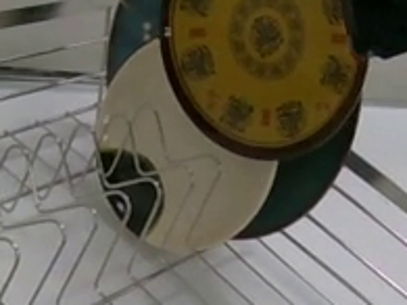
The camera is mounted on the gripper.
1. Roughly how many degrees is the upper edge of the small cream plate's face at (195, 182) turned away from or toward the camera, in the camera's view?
1° away from the camera
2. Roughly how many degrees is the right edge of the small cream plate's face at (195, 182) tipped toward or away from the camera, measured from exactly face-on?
32° toward the camera
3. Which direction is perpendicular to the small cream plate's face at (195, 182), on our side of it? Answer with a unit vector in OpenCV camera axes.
x=-0.52, y=-0.04, z=-0.86
